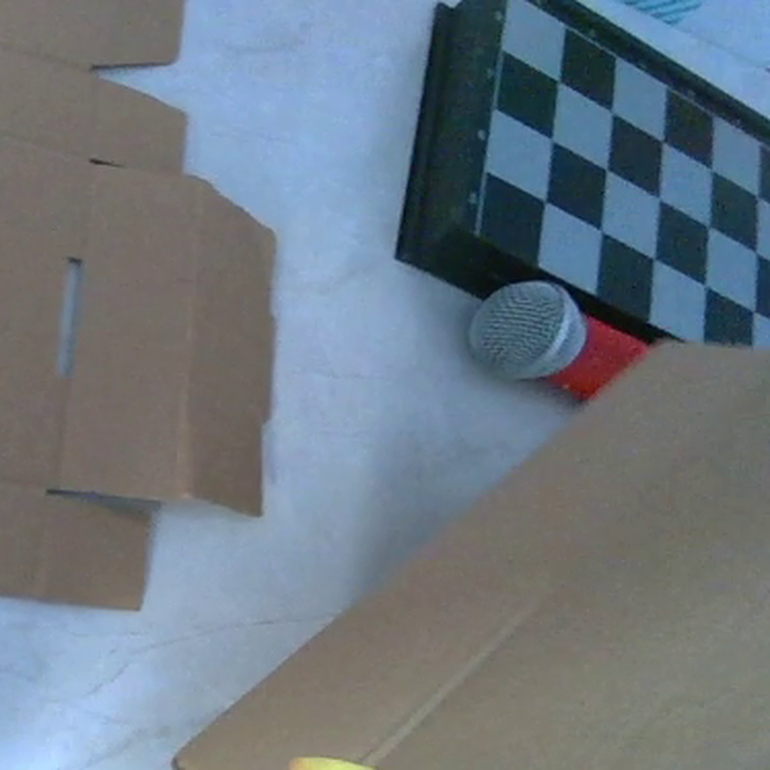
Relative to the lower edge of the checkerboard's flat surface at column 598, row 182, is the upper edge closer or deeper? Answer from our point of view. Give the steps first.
Normal (right, down, forward): [0.61, -0.28, -0.74]
Result: deeper

